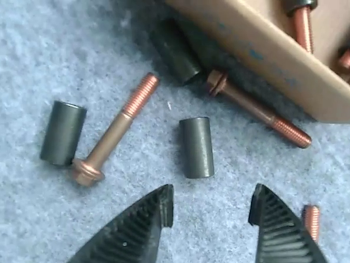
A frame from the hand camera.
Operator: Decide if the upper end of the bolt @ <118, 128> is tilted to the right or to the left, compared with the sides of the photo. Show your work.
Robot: Ends: upper <154, 75>; lower <79, 183>
Result: Right
